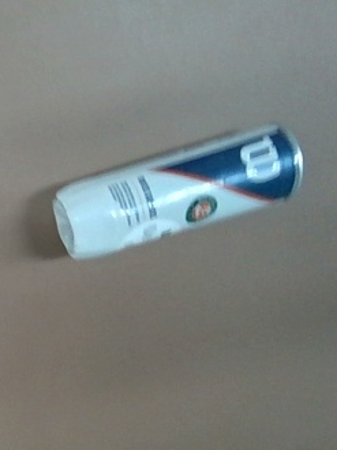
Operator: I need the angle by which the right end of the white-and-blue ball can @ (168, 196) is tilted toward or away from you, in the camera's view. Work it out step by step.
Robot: Ends: right (301, 154); left (57, 231)
Axis, left to right (right, down, forward): x=0.89, y=-0.28, z=0.36
Result: 23° away.
